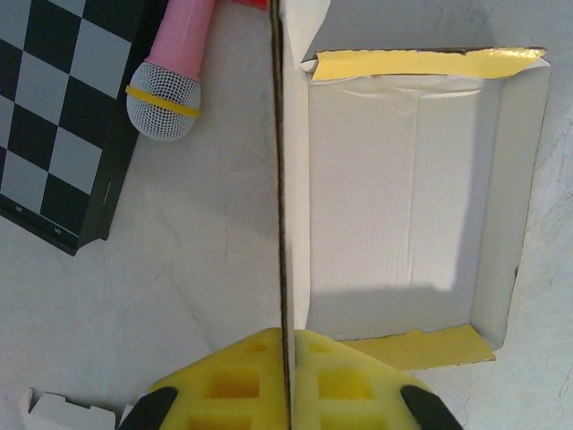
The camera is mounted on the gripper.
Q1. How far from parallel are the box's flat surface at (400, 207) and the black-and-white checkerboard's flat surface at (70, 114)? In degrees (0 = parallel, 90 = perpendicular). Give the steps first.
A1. Normal (right, down, forward): x=-0.03, y=0.27, z=-0.96
Other normal: x=-0.20, y=0.27, z=-0.94
Result: 10°

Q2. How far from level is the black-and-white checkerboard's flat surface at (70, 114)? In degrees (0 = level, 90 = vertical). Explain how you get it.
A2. Normal (right, down, forward): x=-0.20, y=0.27, z=-0.94
Up: x=-0.21, y=0.27, z=-0.94
Result: 1°

